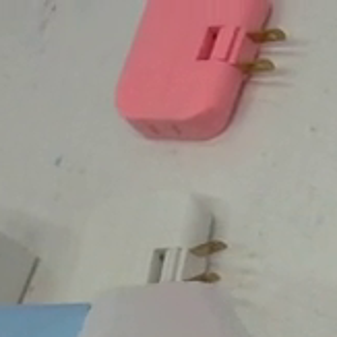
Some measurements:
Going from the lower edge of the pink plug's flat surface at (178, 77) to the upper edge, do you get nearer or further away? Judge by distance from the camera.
Further away

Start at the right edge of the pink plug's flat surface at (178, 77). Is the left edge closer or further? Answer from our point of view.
Further

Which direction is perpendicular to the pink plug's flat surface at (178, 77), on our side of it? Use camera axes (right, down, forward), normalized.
[-0.55, -0.46, -0.70]

